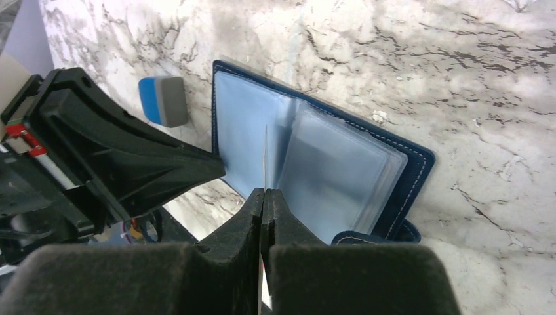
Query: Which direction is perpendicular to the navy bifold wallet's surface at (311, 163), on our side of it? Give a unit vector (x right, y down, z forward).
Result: x=-0.66, y=0.27, z=-0.70
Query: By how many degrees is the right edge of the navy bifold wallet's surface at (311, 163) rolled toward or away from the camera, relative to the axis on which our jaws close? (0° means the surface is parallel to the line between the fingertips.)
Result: 42° toward
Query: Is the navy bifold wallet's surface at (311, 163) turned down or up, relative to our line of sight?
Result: down
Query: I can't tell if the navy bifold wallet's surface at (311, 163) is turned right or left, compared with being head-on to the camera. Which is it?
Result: left
